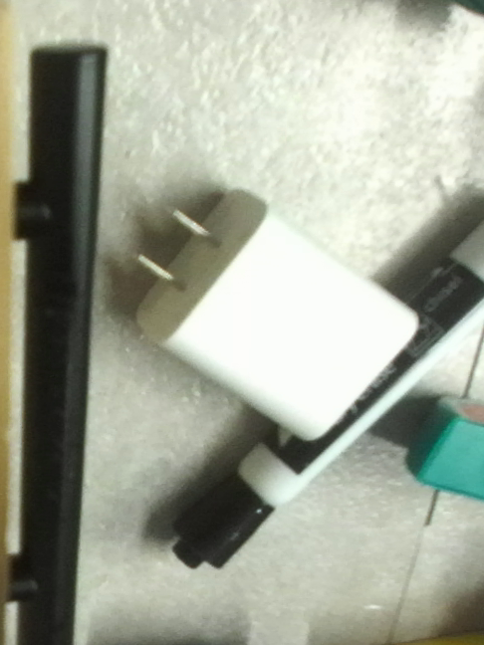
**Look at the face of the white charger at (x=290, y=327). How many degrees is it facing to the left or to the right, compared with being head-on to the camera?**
Right by 26 degrees

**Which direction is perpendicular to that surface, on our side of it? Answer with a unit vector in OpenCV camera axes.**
x=0.38, y=0.34, z=-0.86

